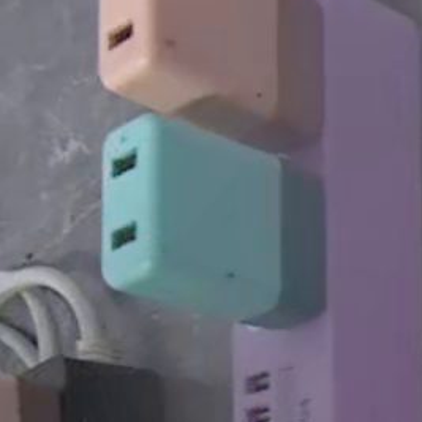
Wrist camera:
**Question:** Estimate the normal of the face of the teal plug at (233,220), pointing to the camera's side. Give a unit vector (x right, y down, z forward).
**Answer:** (0.50, -0.25, -0.83)

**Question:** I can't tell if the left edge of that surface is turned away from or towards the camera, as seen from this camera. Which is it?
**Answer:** Towards

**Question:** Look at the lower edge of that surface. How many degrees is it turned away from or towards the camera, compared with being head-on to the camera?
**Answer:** 17 degrees towards

